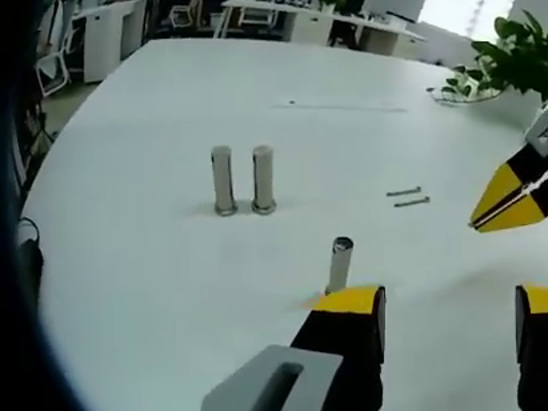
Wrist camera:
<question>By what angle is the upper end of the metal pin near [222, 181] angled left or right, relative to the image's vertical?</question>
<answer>5° left</answer>
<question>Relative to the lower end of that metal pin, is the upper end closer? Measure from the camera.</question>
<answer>yes</answer>
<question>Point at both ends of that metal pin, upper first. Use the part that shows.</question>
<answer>[220, 145] and [226, 215]</answer>
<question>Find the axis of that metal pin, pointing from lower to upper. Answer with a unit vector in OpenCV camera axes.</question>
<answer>[0.02, -0.76, -0.65]</answer>
